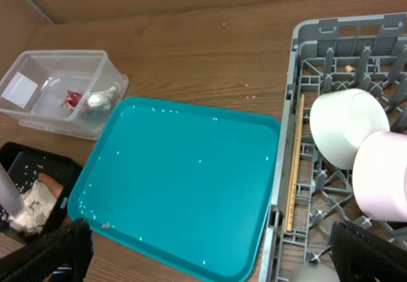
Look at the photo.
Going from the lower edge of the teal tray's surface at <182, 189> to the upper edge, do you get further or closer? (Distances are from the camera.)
Further.

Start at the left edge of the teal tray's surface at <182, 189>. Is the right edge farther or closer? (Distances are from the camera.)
Closer.

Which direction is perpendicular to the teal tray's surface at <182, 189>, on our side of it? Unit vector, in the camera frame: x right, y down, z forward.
(-0.33, -0.41, -0.85)

